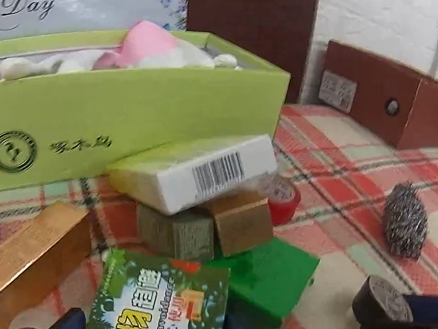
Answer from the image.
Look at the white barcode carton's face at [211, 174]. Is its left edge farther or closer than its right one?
closer

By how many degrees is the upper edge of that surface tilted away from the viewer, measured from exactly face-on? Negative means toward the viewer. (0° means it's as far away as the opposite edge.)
-1

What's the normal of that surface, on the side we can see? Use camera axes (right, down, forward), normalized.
x=0.48, y=-0.01, z=-0.88

